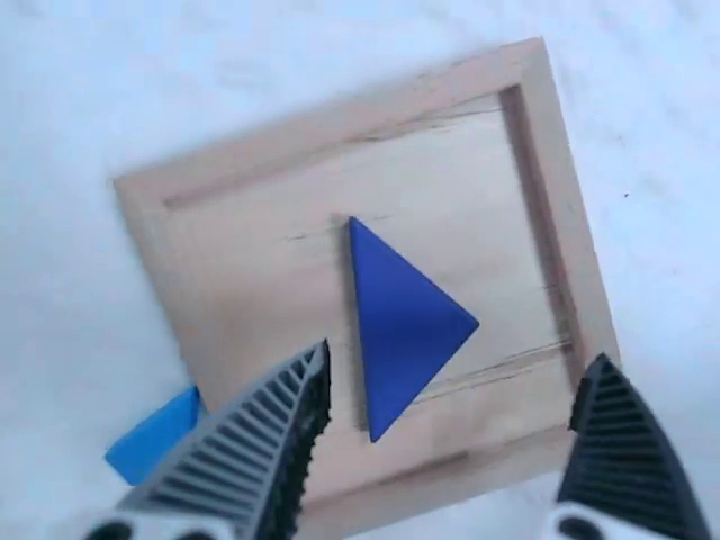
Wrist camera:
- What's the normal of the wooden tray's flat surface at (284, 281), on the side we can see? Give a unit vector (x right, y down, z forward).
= [0.05, 0.16, -0.99]
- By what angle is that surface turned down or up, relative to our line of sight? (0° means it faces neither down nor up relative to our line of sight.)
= 11 degrees down
